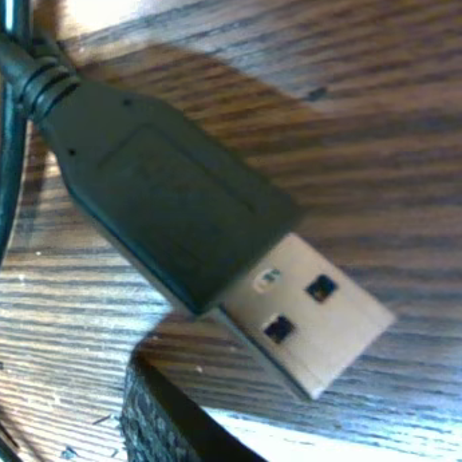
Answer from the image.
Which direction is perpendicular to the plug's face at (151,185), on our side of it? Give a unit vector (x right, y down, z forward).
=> (0.15, -0.12, -0.98)
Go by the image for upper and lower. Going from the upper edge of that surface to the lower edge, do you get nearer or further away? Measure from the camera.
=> Nearer
